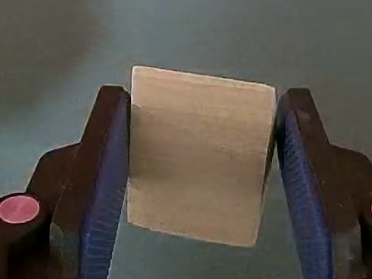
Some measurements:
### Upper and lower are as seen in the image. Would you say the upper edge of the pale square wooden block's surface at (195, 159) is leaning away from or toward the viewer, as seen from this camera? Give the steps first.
Normal (right, down, forward): [-0.26, 0.39, -0.88]
Result: Toward

